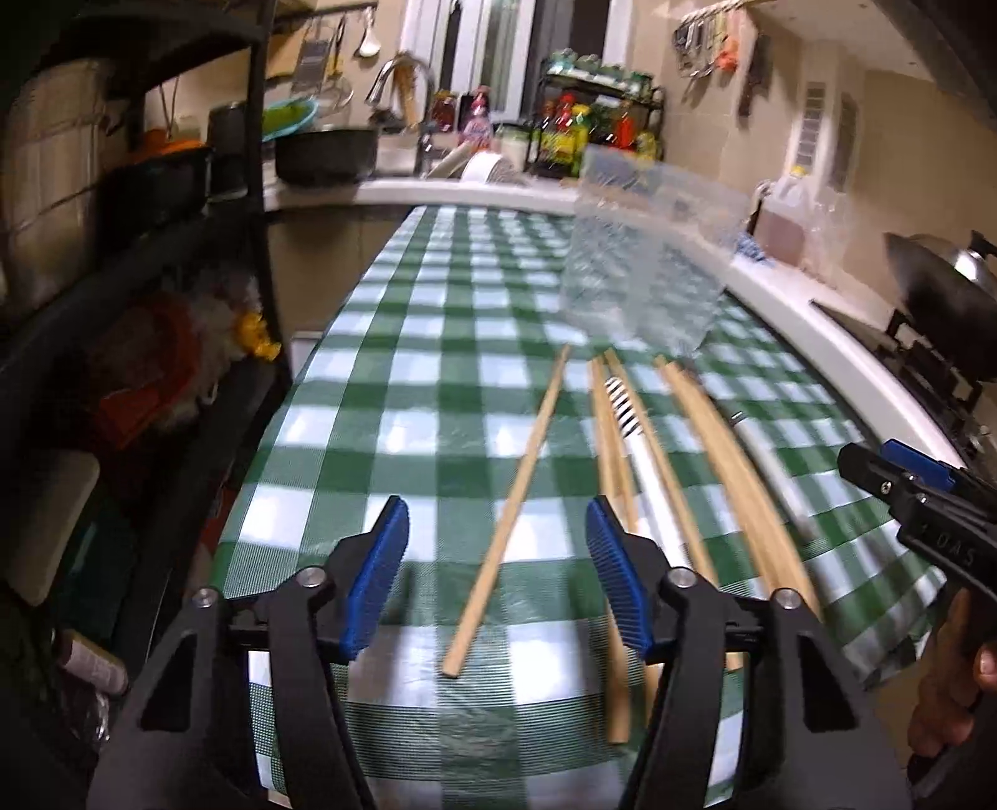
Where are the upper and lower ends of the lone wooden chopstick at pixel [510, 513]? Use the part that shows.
[567, 345] and [447, 677]

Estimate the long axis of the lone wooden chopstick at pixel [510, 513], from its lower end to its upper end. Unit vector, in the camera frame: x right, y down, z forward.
(0.29, -0.57, 0.77)

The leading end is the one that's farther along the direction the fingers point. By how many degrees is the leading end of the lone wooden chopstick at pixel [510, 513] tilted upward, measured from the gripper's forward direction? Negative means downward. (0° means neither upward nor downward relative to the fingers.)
22

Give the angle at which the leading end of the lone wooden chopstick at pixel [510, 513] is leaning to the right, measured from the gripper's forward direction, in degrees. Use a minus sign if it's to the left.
18

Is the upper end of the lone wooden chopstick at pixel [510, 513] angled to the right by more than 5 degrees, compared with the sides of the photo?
Yes

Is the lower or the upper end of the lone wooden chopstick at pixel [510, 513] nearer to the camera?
Lower

